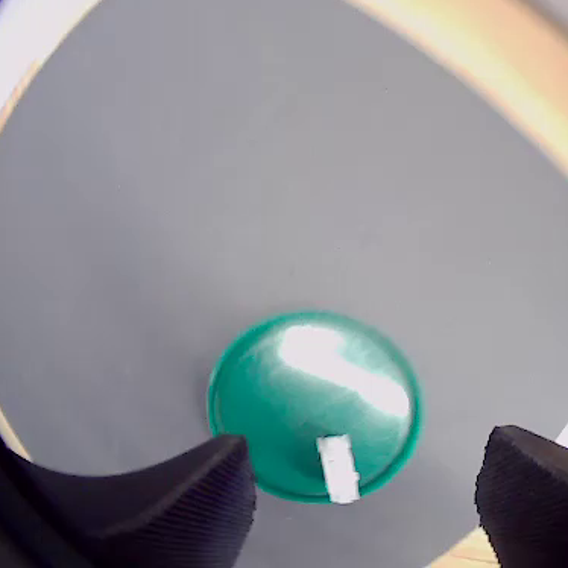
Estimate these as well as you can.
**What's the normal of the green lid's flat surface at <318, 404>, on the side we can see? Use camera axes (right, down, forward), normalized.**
[-0.08, -0.08, -0.99]

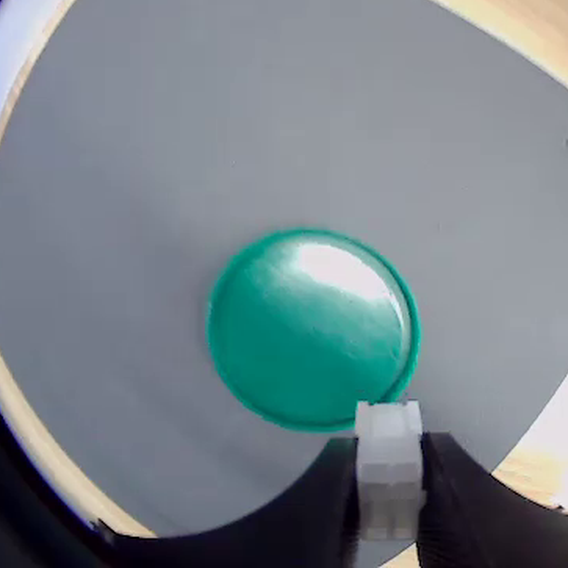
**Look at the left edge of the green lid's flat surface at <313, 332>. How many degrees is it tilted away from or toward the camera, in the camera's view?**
7 deg away.

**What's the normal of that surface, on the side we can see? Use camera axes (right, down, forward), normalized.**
[-0.18, 0.05, -0.98]

